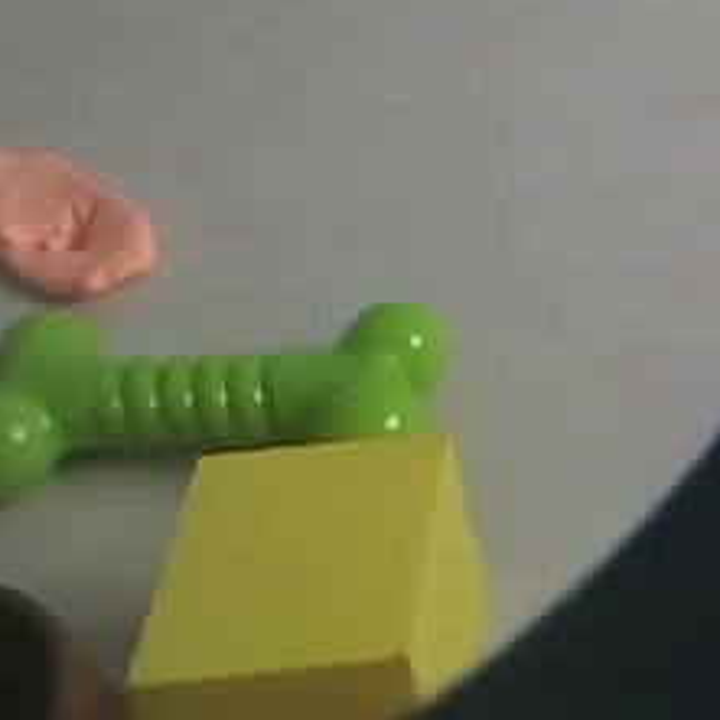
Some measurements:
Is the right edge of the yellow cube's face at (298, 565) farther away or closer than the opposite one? Closer
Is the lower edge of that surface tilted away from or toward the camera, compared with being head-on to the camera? Toward the camera
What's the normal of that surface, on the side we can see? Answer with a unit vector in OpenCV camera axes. x=-0.21, y=-0.69, z=-0.70
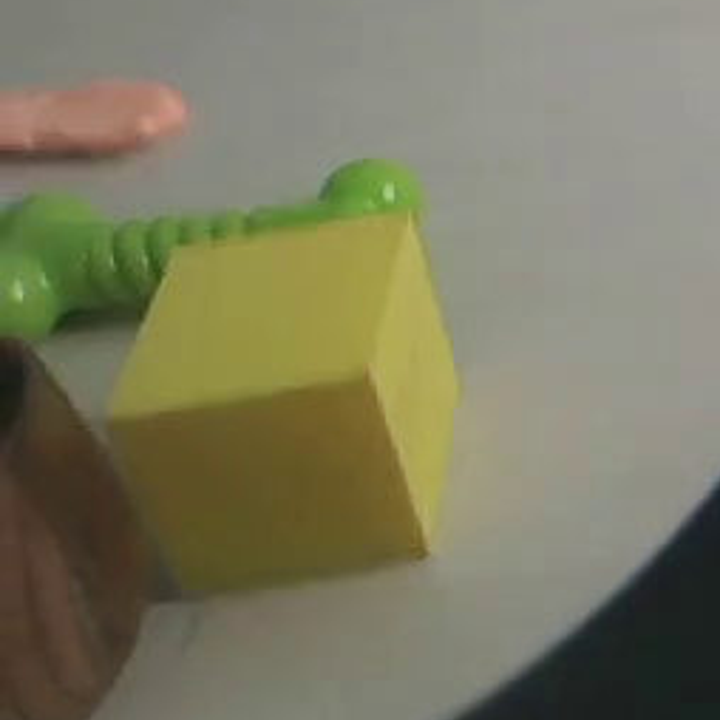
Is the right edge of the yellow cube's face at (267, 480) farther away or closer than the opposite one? Closer
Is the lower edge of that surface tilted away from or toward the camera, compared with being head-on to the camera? Away from the camera
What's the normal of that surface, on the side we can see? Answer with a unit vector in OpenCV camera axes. x=-0.12, y=0.65, z=-0.75
